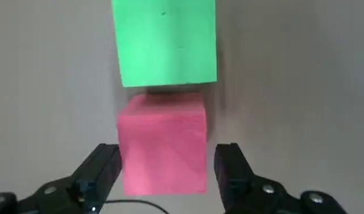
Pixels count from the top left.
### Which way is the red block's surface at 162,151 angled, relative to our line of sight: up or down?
down

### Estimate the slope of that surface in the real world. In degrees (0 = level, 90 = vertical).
1 degree

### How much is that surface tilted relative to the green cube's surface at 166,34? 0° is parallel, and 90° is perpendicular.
1 degree

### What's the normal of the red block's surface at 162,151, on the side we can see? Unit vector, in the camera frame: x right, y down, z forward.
[0.01, 0.30, -0.96]

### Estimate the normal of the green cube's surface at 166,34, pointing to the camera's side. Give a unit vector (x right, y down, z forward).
[-0.01, 0.29, -0.96]

